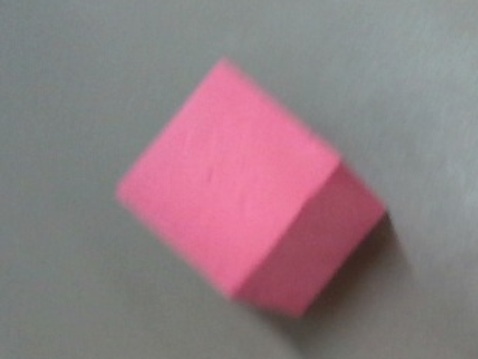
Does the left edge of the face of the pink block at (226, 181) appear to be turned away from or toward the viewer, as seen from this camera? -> away
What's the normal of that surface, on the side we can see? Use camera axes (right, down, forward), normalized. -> x=-0.47, y=-0.27, z=-0.84
